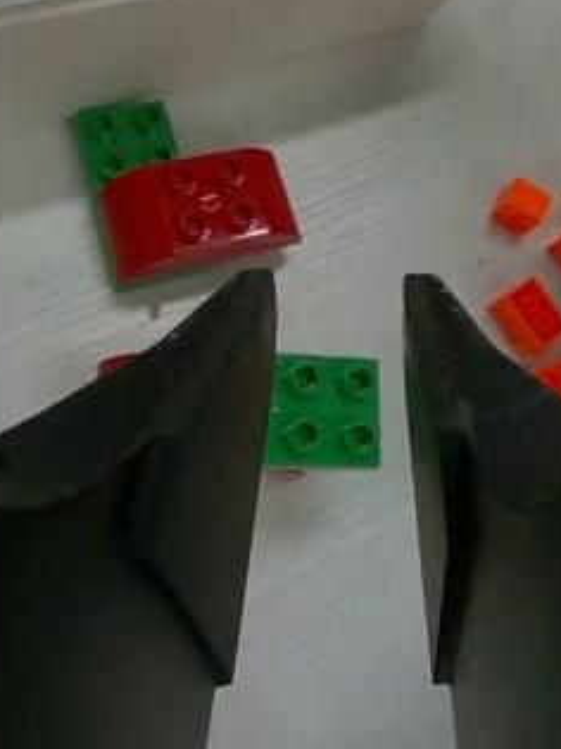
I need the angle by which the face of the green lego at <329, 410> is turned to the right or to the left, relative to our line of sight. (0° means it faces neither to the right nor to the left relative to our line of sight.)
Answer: 18 degrees to the right
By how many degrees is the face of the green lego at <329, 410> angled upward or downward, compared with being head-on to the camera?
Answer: 10 degrees upward
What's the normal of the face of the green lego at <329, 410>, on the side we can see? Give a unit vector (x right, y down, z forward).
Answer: x=0.26, y=-0.19, z=-0.95
